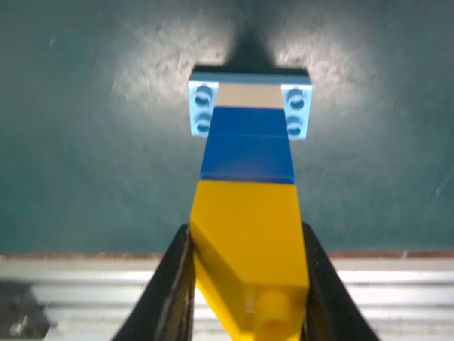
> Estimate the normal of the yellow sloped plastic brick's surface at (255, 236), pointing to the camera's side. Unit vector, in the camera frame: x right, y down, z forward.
[-0.05, -0.68, -0.73]
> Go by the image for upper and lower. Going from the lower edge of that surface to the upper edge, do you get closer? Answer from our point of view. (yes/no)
No.
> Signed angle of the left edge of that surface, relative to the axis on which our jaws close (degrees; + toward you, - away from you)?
-2
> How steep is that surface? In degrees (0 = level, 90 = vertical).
86 degrees.
